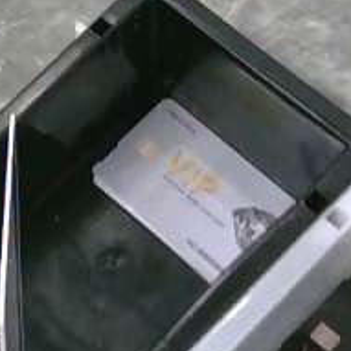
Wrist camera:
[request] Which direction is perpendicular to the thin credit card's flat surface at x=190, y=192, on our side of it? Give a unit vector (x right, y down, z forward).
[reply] [0.01, -0.37, -0.93]
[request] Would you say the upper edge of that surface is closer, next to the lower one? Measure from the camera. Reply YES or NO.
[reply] NO
